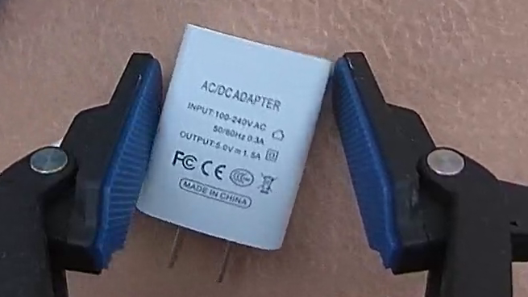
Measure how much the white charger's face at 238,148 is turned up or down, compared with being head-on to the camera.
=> 6 degrees down
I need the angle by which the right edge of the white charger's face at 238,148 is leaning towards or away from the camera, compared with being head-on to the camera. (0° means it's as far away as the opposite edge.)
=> 4 degrees towards
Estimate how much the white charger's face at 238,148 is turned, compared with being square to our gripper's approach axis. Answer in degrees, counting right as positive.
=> -3
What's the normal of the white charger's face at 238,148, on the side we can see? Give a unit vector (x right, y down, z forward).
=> (-0.01, 0.11, -0.99)
